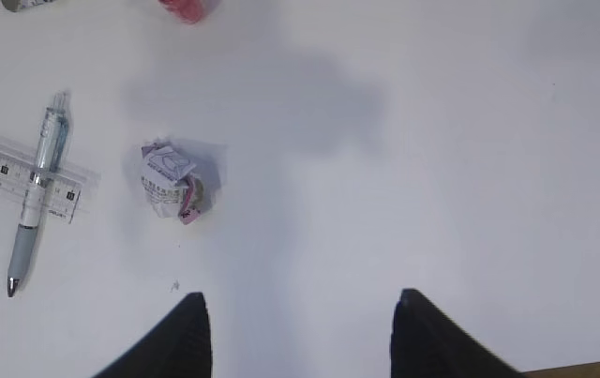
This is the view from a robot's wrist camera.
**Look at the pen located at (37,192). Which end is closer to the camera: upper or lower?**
Upper.

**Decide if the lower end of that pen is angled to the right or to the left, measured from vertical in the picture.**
Left.

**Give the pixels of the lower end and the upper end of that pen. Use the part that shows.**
(11,297) and (63,92)

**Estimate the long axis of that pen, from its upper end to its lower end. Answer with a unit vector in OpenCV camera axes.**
x=-0.31, y=0.95, z=0.09

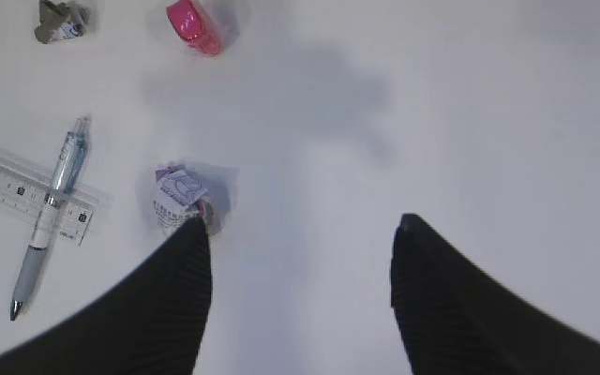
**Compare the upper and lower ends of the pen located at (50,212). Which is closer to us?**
Upper.

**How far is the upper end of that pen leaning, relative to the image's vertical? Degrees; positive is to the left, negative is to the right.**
-20

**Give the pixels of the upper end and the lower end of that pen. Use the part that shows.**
(85,117) and (12,320)

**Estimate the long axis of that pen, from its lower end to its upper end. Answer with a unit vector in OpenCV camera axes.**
x=0.33, y=-0.94, z=-0.09

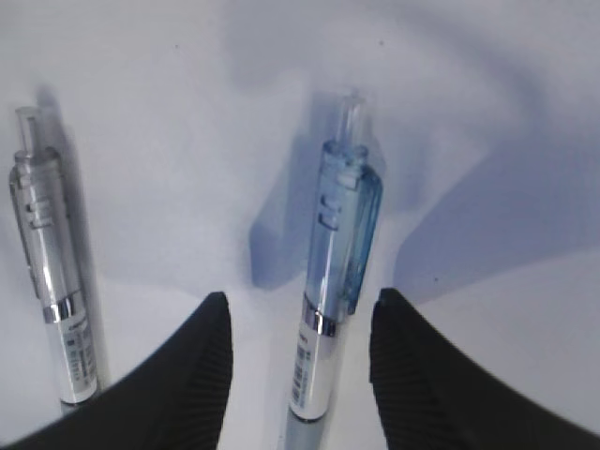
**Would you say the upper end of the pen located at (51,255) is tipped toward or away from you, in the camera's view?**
Toward.

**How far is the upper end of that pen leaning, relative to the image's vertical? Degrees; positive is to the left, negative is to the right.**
12

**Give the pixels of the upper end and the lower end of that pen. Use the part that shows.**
(21,107) and (81,402)

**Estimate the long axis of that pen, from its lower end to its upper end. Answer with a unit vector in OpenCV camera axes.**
x=0.03, y=-0.90, z=-0.44

